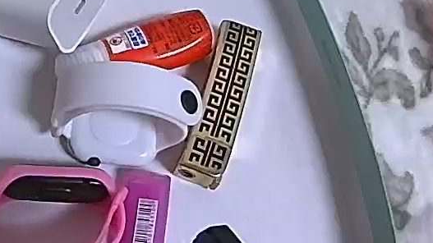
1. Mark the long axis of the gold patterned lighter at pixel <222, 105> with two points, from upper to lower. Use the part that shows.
<242, 23> and <198, 186>
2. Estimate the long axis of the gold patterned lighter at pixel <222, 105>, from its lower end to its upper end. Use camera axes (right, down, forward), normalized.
x=0.25, y=-0.86, z=0.44
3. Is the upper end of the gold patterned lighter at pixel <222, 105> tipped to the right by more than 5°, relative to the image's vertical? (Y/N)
Y
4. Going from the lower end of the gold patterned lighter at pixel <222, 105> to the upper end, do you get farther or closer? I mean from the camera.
Farther.
